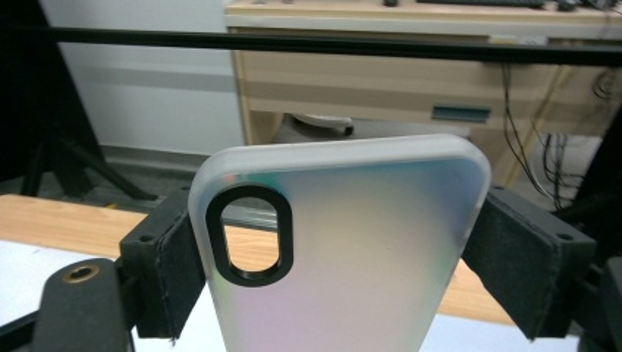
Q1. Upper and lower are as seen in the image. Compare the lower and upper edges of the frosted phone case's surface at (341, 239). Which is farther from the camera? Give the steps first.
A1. Normal (right, down, forward): [0.13, 0.51, -0.85]
Result: lower

